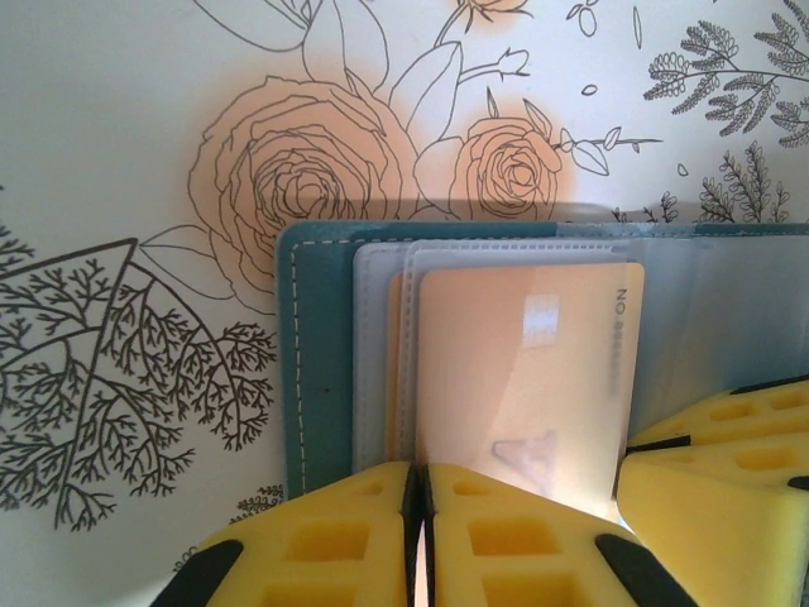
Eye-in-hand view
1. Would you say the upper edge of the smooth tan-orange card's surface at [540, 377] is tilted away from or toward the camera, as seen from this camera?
toward the camera
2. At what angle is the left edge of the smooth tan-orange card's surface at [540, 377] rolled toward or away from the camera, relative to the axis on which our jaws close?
23 degrees toward the camera
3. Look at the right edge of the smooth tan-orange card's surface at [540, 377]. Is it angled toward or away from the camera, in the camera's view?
away from the camera
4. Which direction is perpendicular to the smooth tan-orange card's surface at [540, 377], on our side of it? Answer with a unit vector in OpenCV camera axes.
(0.37, 0.16, -0.91)
